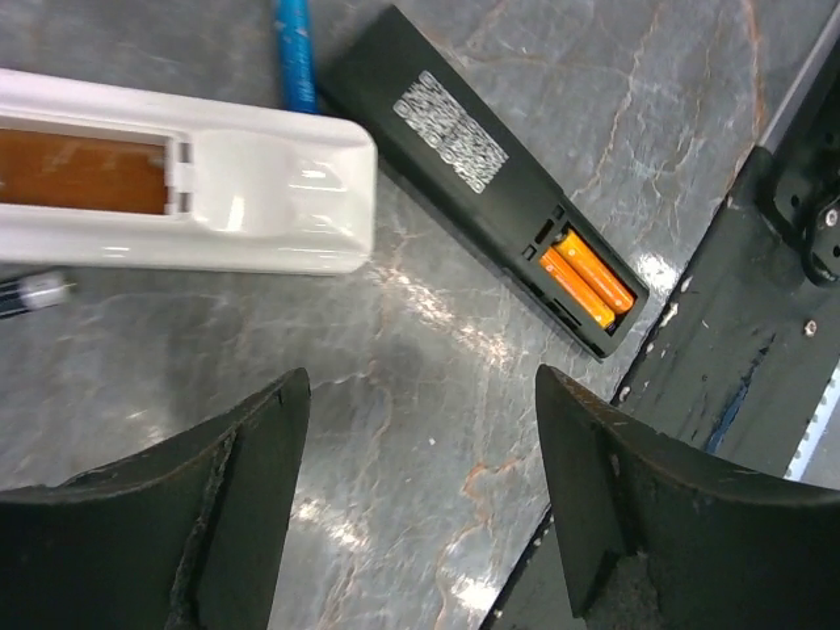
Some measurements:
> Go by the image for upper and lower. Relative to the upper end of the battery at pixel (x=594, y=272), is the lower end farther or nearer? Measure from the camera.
farther
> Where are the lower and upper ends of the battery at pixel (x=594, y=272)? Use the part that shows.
(x=629, y=309) and (x=560, y=237)
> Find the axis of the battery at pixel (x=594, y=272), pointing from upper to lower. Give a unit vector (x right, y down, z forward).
[0.72, 0.61, 0.32]
